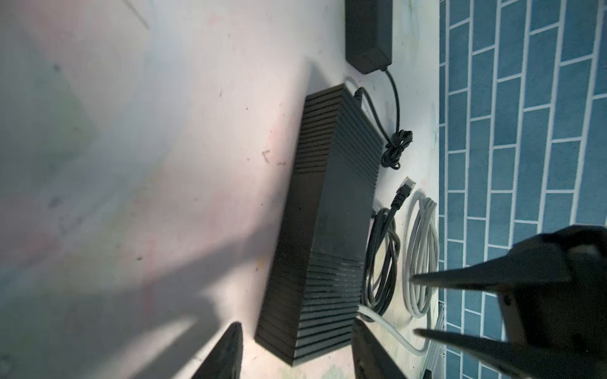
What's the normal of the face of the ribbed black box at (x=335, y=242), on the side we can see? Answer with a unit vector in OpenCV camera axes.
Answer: x=0.74, y=-0.02, z=-0.67
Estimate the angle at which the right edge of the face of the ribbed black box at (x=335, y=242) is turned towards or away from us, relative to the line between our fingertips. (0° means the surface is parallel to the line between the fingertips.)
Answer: 45° away
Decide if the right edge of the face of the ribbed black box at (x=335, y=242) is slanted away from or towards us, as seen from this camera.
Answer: away
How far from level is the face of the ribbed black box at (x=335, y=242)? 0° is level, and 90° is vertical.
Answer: 1°
